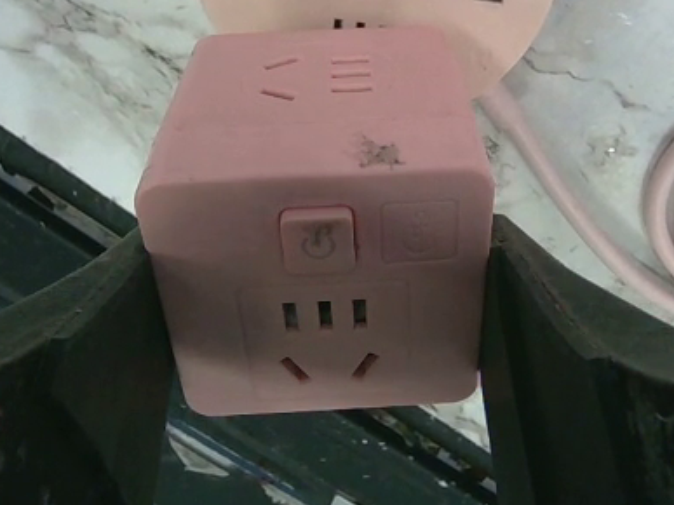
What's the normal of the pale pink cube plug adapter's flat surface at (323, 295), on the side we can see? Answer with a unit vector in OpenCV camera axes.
[0.01, 0.60, -0.80]

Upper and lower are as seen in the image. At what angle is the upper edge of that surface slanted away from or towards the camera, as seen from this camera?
towards the camera by 41°

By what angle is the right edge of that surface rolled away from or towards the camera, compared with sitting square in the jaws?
away from the camera by 3°

